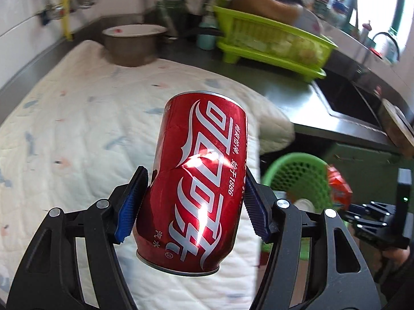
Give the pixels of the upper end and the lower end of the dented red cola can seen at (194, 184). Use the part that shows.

(208, 92) and (178, 274)

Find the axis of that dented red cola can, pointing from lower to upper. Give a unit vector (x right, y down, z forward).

x=0.12, y=-0.93, z=0.35

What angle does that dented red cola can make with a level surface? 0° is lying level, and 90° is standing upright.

14°.

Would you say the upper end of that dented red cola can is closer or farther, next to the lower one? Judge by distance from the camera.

Farther.

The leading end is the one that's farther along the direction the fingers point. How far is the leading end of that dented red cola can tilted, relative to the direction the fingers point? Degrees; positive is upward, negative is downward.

45

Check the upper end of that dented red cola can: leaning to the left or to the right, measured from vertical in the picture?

Right.

